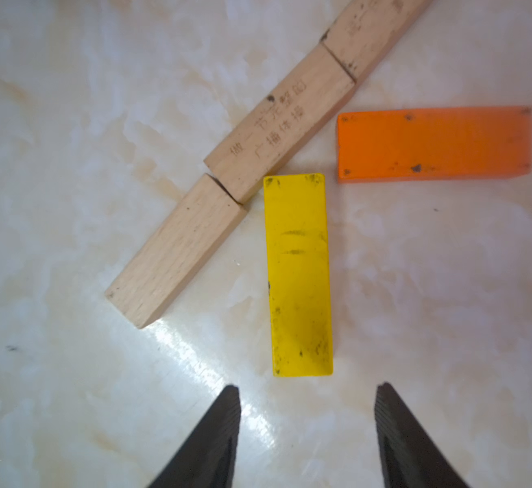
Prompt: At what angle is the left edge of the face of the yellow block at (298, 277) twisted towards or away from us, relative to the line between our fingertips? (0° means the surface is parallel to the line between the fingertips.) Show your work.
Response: Normal (right, down, forward): x=-0.16, y=0.03, z=-0.99
Line between the fingertips: x=0.99, y=0.01, z=-0.14
Result: Away by 1 deg.

